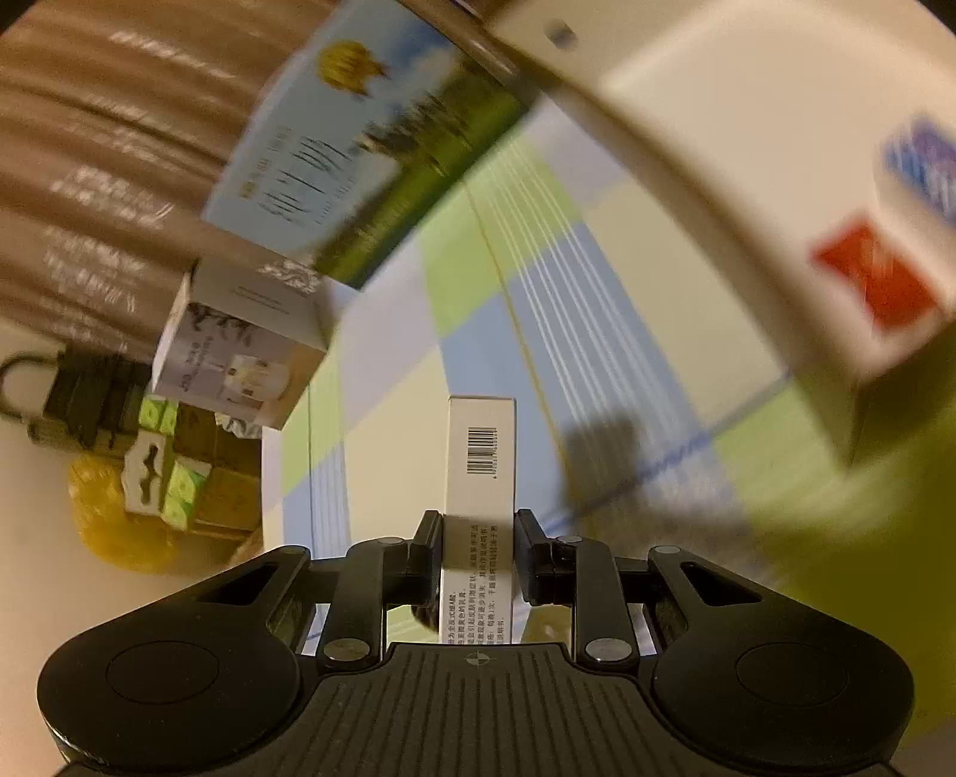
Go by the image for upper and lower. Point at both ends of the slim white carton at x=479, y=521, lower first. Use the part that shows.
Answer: x=477, y=644 and x=481, y=396
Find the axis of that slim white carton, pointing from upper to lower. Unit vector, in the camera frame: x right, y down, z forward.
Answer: x=-0.01, y=0.90, z=-0.44
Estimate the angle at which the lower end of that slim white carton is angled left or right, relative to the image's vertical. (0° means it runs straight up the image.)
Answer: left by 1 degree
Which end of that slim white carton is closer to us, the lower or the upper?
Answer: lower
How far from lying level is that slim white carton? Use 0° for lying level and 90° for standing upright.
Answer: 3 degrees
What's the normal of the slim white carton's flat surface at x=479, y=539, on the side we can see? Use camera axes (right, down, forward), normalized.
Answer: x=0.02, y=-0.44, z=-0.90
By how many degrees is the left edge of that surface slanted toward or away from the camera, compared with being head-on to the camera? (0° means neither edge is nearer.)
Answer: toward by 1 degree
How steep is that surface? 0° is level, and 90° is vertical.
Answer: 45 degrees
